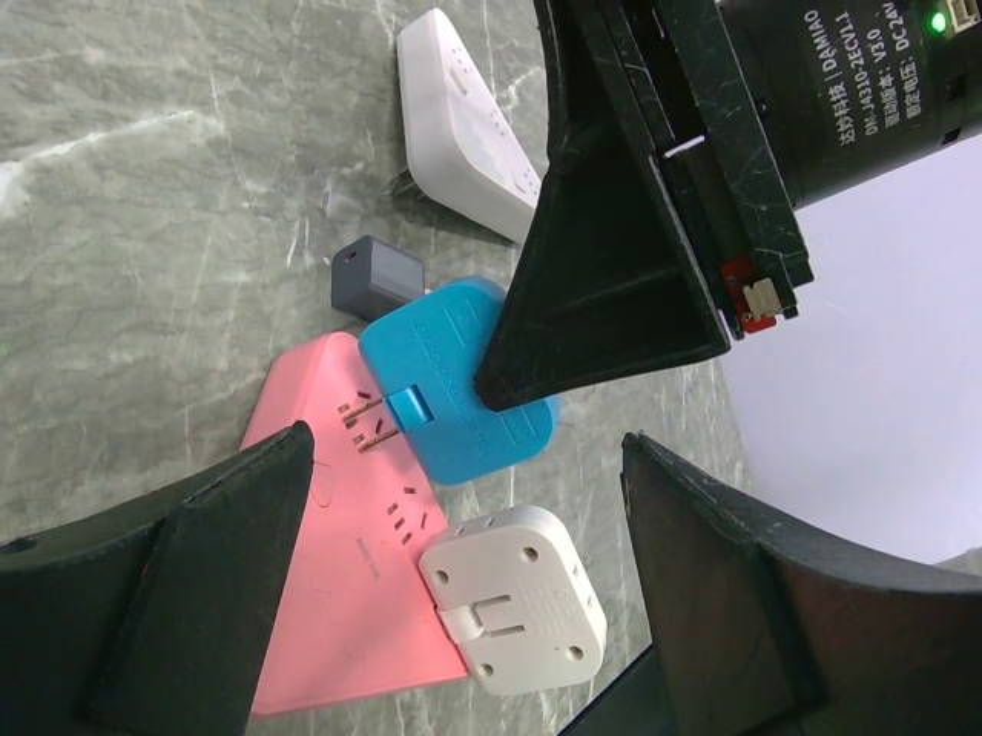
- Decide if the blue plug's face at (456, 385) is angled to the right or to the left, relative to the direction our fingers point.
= left
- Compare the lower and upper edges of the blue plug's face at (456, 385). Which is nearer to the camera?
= upper
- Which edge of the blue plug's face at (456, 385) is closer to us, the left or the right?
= right
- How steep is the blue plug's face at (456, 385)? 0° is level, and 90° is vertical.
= 73 degrees
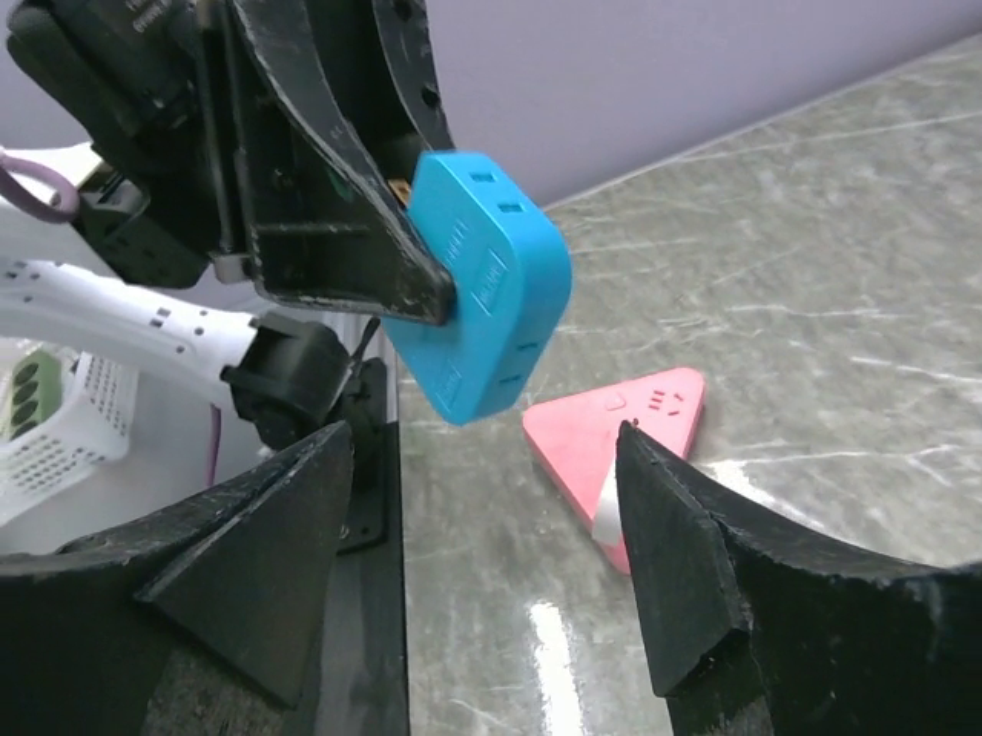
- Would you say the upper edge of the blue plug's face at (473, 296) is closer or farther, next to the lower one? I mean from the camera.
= closer
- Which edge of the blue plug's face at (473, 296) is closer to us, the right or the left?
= right
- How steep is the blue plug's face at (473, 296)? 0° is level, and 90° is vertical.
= 54 degrees
